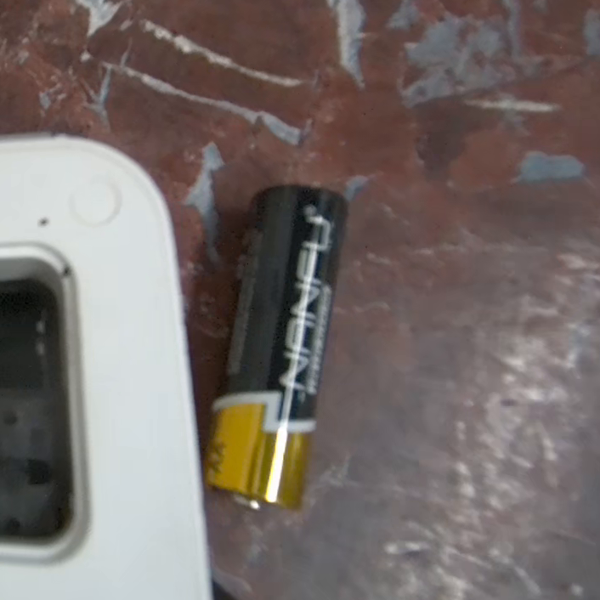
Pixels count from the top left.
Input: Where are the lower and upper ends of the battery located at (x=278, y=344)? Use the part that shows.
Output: (x=252, y=502) and (x=303, y=185)
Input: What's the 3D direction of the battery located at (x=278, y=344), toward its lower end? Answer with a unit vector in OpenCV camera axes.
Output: (-0.14, 0.96, -0.23)
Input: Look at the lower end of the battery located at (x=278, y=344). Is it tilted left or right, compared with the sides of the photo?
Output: left
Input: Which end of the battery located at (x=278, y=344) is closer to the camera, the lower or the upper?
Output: lower
